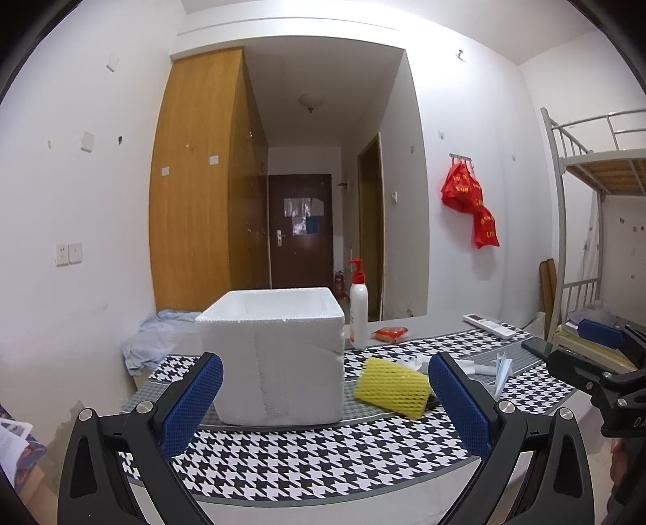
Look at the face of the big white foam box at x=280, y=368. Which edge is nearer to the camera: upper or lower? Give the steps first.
Normal (right, down, forward): [0.11, 0.09, -0.99]
Result: Upper.
